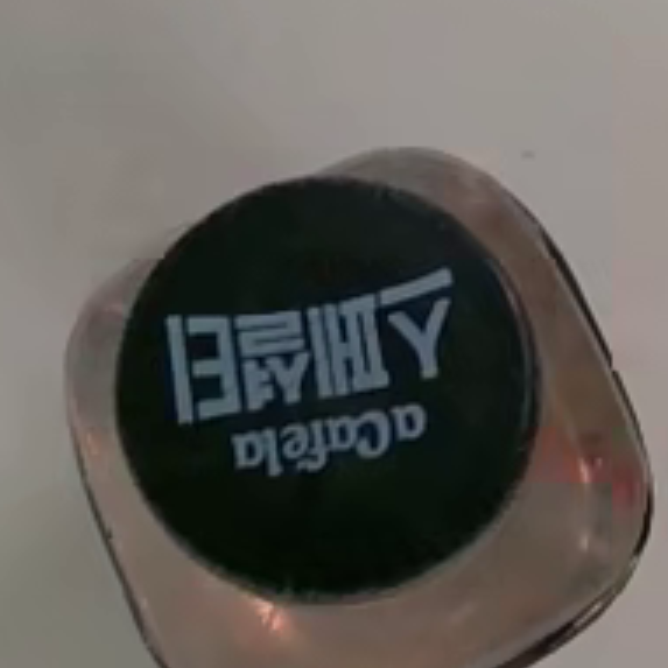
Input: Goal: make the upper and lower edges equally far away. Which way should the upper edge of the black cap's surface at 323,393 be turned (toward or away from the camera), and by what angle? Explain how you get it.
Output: Normal (right, down, forward): x=-0.04, y=-0.15, z=-0.99
Result: Turn it 6° toward the camera.
